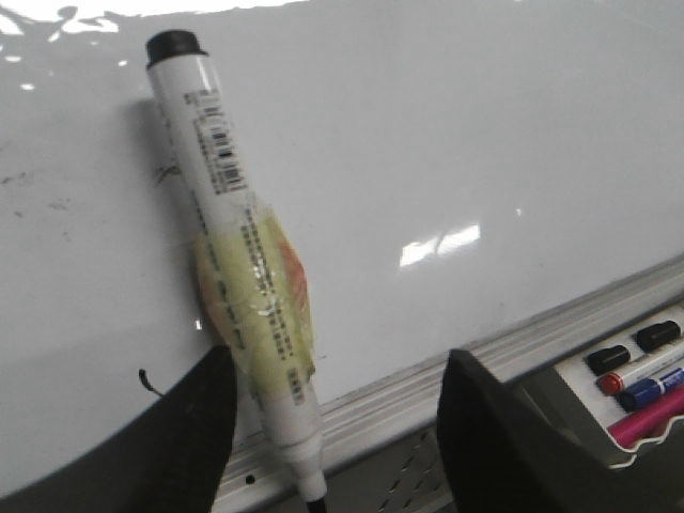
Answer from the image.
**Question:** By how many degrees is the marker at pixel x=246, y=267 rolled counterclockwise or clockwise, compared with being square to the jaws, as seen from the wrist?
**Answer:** counterclockwise by 20°

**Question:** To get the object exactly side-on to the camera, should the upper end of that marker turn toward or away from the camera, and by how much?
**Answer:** turn it away from the camera by 9°

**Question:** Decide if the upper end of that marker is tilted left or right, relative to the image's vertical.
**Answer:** left

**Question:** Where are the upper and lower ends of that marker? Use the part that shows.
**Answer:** x=166, y=31 and x=325, y=503

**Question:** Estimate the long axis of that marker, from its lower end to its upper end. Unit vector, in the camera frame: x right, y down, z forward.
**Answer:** [-0.29, -0.94, -0.17]

